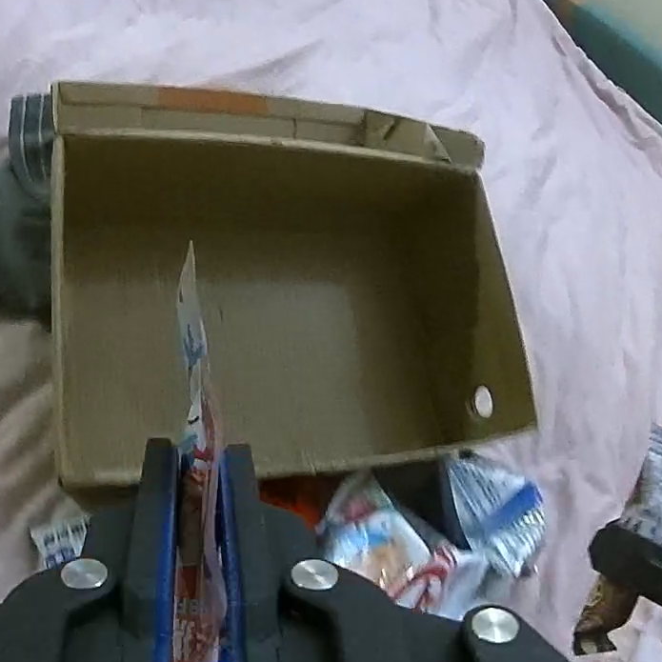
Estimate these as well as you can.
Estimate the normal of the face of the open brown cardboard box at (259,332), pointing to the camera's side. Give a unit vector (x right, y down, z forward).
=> (0.43, -0.34, -0.84)
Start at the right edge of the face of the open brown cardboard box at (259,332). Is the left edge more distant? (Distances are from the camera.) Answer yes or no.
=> no
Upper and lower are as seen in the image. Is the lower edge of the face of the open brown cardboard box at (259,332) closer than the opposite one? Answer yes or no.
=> yes
